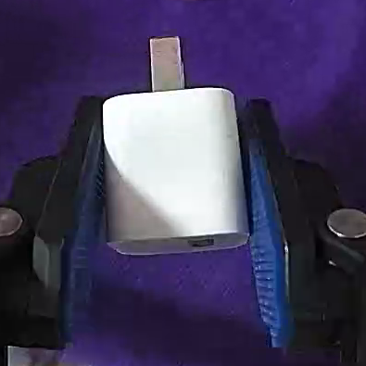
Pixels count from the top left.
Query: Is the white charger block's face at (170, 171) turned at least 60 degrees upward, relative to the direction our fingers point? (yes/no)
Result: no
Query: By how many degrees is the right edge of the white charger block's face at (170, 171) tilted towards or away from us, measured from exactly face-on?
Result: towards us by 7 degrees
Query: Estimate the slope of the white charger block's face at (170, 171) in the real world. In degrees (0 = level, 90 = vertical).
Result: 7 degrees
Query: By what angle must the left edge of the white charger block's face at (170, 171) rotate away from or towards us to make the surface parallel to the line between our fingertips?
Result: turn it towards us by 6 degrees
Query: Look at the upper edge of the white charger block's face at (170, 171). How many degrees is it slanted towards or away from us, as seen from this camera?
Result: away from us by 7 degrees
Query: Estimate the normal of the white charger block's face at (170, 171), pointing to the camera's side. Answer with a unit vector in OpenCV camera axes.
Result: (-0.09, -0.10, -0.99)
